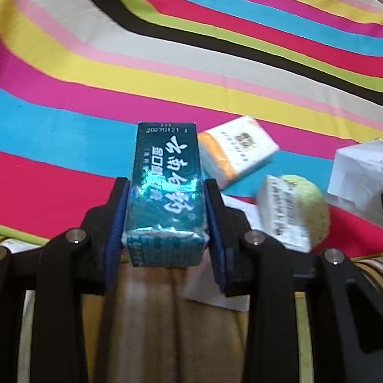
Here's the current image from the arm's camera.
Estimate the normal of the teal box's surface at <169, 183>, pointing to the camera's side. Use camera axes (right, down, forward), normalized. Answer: (0.03, -0.62, -0.79)
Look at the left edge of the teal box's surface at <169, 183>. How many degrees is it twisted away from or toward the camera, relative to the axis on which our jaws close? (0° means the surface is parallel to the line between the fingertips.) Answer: 3 degrees away from the camera
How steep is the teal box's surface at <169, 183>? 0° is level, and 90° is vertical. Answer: 18 degrees
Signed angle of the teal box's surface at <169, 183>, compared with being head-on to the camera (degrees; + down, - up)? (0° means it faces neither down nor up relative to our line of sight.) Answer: -40
